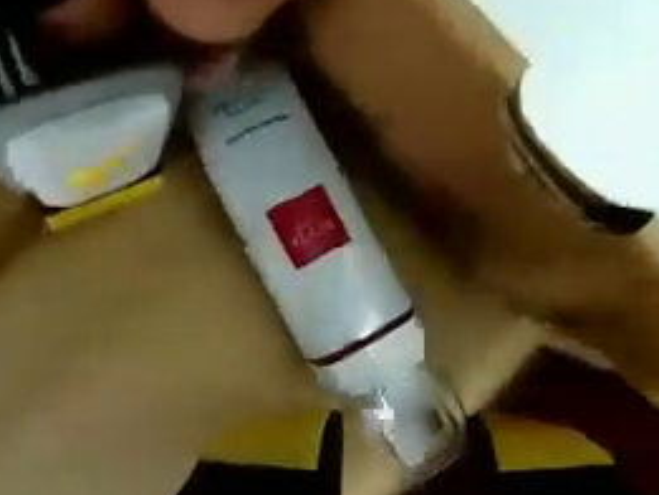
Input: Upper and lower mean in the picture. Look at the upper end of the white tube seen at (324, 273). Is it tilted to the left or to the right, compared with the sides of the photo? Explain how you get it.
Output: Ends: upper (221, 79); lower (436, 460)
Result: Left
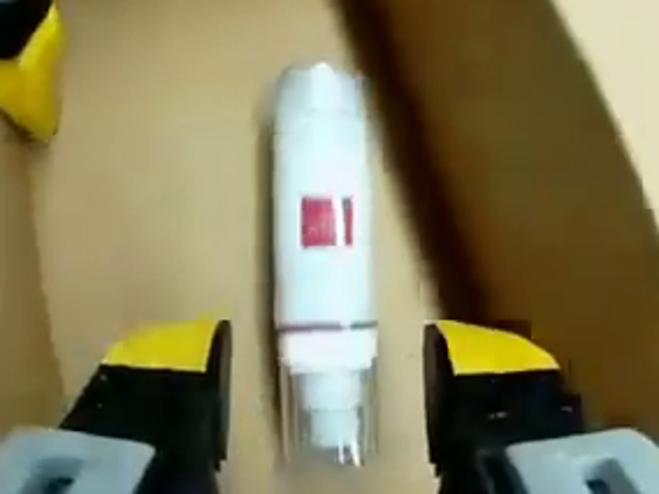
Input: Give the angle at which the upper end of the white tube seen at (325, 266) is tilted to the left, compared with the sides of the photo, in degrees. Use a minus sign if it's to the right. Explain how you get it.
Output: Ends: upper (320, 63); lower (327, 466)
Result: 1
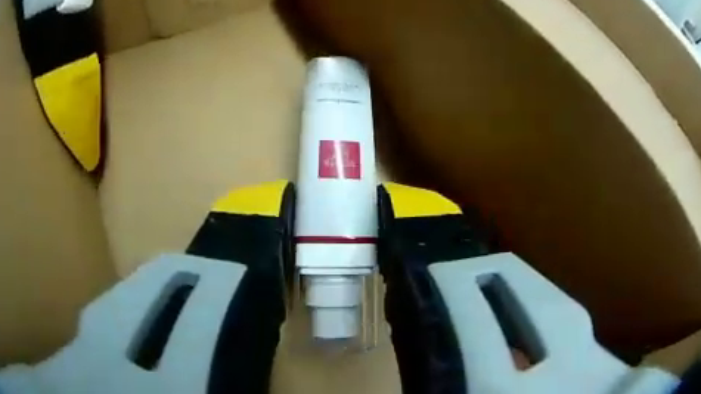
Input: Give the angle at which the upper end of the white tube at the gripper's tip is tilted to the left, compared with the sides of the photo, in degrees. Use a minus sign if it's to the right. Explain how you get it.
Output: Ends: upper (336, 58); lower (333, 340)
Result: -1
